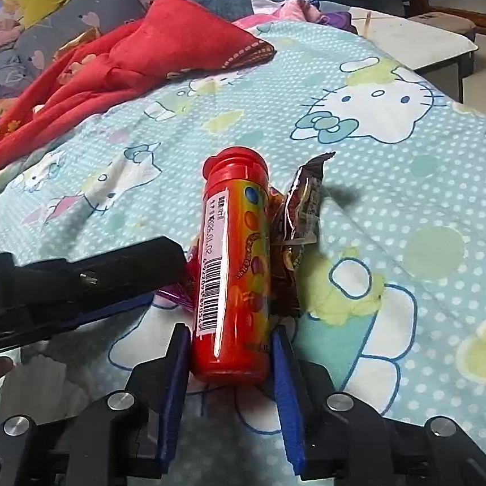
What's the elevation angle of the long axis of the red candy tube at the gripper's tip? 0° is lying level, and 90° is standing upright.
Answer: 12°
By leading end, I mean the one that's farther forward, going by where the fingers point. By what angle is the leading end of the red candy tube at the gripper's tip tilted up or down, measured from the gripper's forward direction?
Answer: 47° up
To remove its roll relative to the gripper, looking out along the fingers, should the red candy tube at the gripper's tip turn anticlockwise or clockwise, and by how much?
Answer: turn it 2° anticlockwise
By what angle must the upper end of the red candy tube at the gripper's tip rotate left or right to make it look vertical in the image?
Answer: turn it 1° left
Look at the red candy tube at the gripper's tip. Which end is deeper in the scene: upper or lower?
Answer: upper
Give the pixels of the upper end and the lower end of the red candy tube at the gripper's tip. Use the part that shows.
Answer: <237, 147> and <232, 384>
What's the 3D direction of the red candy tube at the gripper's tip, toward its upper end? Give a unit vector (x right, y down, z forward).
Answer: [0.01, -0.87, 0.49]
